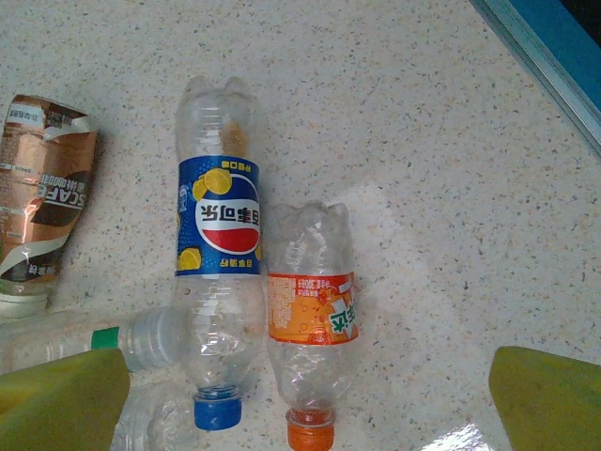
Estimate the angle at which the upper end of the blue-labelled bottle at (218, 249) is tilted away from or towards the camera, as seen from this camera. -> 4° away
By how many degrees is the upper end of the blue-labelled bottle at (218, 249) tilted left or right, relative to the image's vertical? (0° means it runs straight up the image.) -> 1° left
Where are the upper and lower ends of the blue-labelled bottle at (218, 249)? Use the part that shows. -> (215, 77) and (223, 429)
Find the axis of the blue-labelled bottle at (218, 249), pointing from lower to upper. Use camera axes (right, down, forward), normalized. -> x=-0.05, y=-0.99, z=0.11
